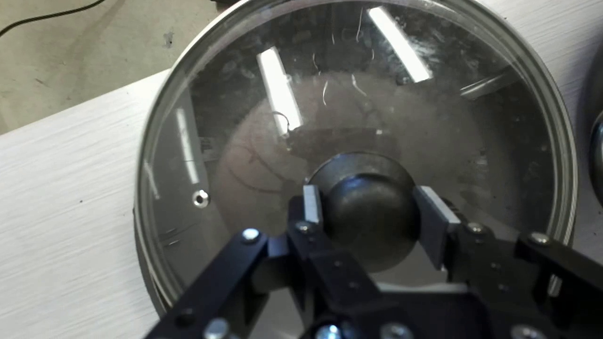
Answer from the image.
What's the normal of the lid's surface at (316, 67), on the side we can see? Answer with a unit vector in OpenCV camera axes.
x=0.01, y=0.13, z=-0.99

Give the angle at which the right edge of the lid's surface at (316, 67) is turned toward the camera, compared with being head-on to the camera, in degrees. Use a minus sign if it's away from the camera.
-3

